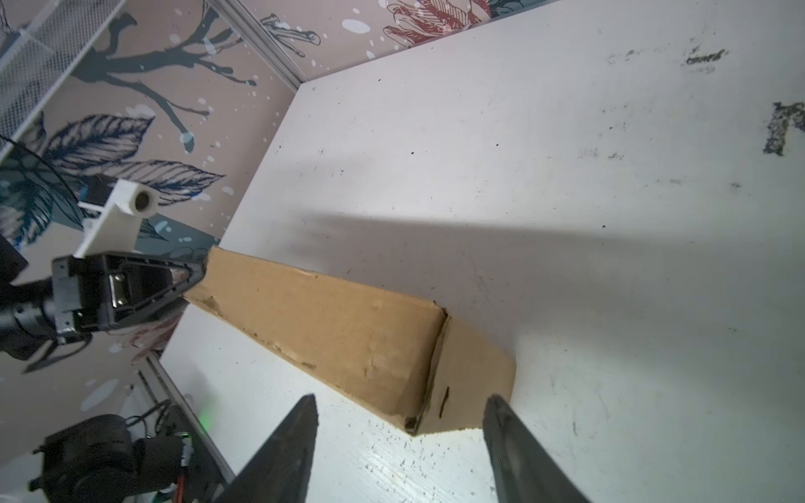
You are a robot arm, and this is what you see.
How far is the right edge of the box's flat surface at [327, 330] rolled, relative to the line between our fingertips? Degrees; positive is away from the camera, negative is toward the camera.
-28

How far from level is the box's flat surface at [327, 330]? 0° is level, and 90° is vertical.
9°

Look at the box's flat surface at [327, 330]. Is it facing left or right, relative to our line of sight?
Left

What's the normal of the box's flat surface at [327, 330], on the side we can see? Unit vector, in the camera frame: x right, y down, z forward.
(-0.47, -0.52, -0.71)

